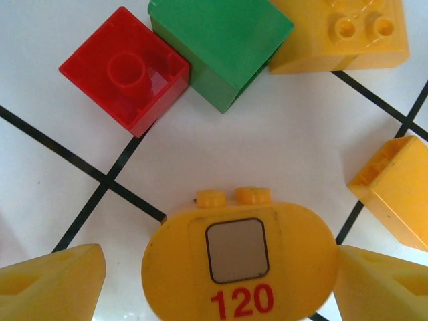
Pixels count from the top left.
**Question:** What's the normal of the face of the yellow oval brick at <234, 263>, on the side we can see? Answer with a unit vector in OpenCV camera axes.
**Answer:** [0.10, -0.11, -0.99]

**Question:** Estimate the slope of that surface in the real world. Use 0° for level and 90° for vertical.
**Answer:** 2°.

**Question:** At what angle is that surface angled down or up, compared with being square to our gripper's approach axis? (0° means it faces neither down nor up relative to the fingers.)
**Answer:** 32° up.

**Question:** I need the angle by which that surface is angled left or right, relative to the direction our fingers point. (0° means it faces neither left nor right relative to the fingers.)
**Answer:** 7° right.

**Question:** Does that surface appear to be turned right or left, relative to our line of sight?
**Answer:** Right.

